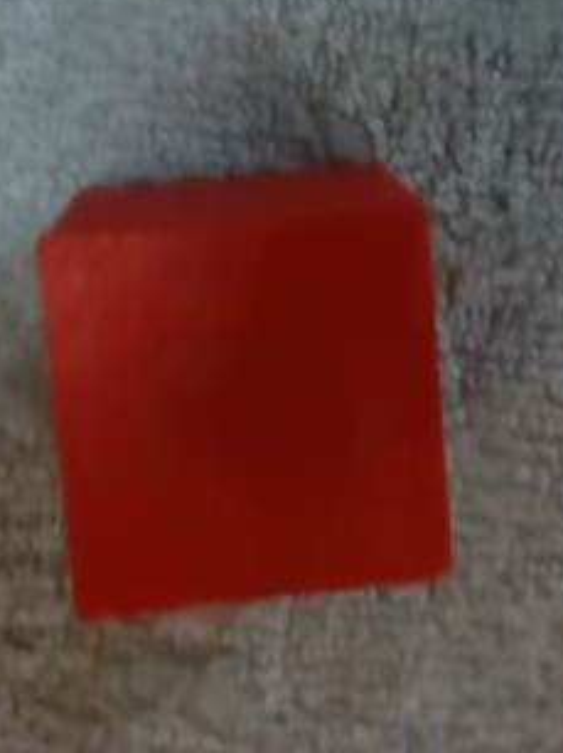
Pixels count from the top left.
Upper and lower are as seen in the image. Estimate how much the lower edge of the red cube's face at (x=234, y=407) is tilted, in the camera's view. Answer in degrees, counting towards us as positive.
-13

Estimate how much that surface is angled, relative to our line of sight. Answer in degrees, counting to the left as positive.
-1

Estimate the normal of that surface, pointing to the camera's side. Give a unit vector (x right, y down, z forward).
(0.06, 0.21, -0.98)

